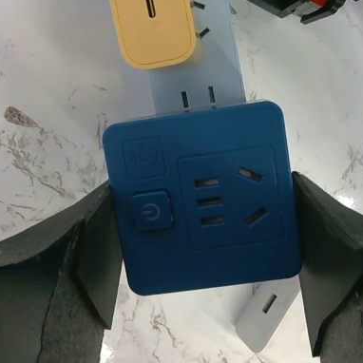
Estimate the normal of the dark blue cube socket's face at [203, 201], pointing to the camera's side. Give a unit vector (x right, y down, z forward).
(-0.08, 0.20, -0.98)

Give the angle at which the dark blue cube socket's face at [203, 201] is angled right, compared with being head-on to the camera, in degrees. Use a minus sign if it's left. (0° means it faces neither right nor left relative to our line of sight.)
-2

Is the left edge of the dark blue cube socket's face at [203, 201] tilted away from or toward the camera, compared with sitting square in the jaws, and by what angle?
0°

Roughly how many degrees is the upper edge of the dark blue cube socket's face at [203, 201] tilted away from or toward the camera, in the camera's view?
14° toward

